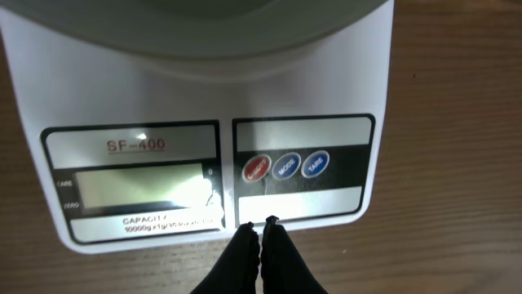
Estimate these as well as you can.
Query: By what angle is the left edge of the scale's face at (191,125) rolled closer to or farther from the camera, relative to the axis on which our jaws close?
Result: 11° closer to the camera
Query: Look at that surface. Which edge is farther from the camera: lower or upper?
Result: the lower edge
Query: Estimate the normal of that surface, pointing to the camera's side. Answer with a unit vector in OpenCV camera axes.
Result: x=0.19, y=0.31, z=-0.93
